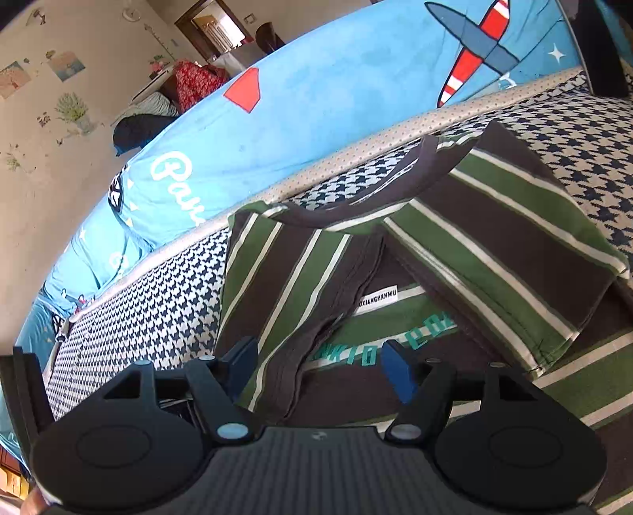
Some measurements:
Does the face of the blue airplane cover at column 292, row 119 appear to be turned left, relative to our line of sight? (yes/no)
yes

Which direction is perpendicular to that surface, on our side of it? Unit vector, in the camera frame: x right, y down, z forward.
x=-0.20, y=0.50, z=-0.84

